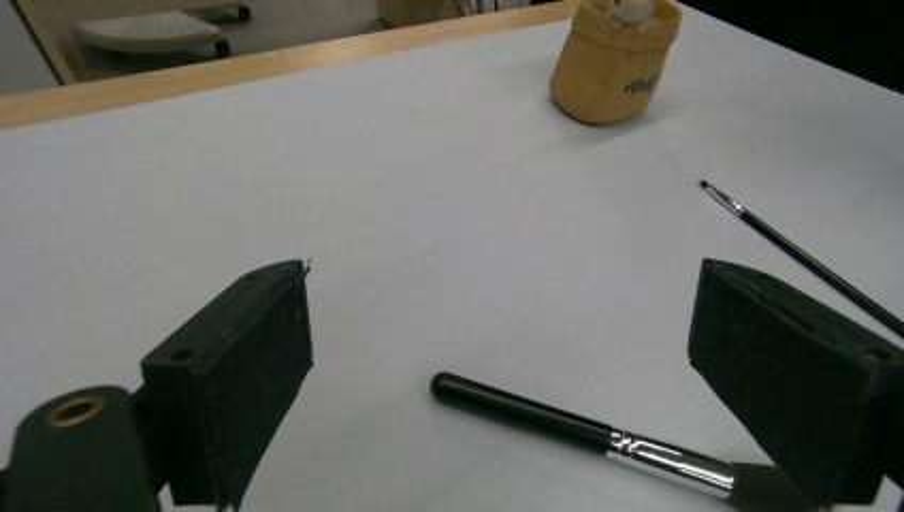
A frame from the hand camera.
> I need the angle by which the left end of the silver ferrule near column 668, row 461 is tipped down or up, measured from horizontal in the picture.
18° up
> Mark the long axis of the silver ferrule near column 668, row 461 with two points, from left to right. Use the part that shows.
column 610, row 442 and column 733, row 483
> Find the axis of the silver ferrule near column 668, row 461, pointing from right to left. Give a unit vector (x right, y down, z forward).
x=-0.95, y=-0.28, z=0.14
